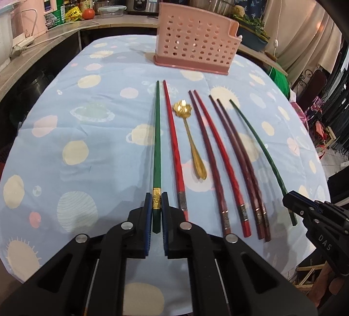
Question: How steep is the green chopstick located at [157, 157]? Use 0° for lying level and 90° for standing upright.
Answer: 9°

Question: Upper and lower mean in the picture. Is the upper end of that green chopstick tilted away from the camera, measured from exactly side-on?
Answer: yes

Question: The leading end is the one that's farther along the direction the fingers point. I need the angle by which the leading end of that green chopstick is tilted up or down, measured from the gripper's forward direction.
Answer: up by 37°

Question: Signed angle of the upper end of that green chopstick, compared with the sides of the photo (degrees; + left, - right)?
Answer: 0

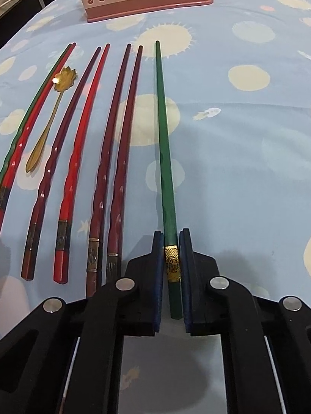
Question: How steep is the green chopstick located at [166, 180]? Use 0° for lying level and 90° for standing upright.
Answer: 2°

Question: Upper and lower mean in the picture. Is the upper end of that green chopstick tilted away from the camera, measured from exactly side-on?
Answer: yes

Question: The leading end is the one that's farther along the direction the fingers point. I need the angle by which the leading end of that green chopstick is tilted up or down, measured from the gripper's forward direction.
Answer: up by 48°

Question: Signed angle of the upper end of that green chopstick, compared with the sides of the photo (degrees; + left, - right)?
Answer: 4

